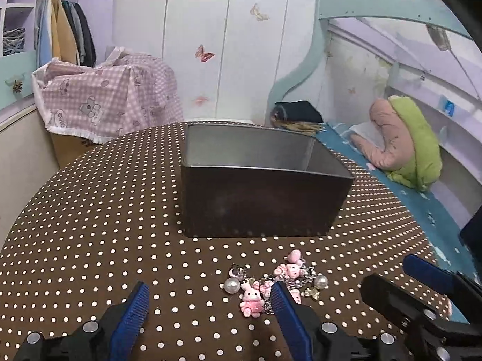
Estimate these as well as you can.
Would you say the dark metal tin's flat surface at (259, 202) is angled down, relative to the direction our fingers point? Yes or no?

yes

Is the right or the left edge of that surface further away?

right

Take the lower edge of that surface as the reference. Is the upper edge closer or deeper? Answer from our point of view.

closer

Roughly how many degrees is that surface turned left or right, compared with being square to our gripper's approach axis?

right by 4 degrees

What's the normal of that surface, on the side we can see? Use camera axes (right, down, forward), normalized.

(0.16, 0.54, -0.83)

